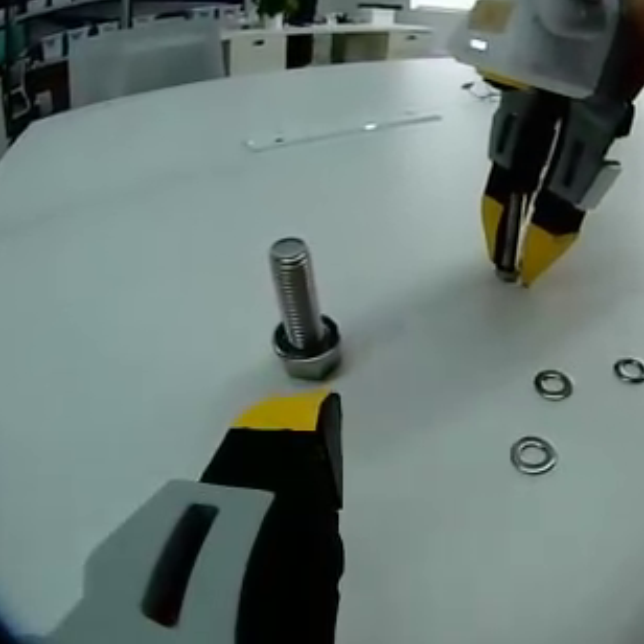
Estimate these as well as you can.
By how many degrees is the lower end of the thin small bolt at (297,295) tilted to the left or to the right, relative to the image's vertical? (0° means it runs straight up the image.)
12 degrees right
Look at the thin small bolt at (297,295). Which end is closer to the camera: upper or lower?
Upper
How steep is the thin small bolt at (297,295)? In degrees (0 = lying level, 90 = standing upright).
87 degrees
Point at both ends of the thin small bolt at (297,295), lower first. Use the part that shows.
(310,351) and (286,238)
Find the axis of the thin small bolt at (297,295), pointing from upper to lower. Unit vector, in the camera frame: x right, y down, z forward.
(0.16, 0.79, 0.60)
